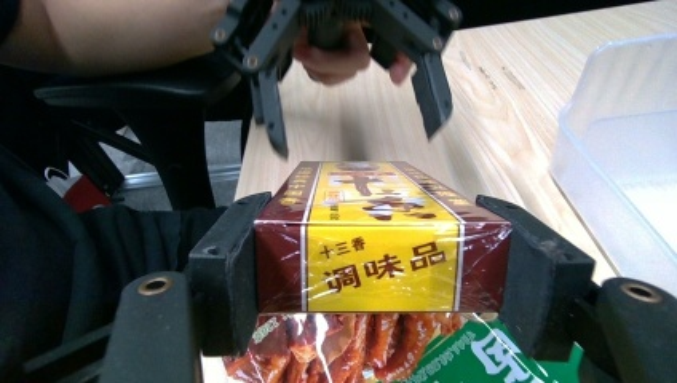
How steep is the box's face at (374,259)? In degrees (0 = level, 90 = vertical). 56 deg.
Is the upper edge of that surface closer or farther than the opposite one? Closer.
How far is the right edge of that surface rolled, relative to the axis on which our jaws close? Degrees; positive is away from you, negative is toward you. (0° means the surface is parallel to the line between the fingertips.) 1
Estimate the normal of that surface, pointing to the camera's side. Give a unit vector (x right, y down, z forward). [0.02, 0.19, -0.98]
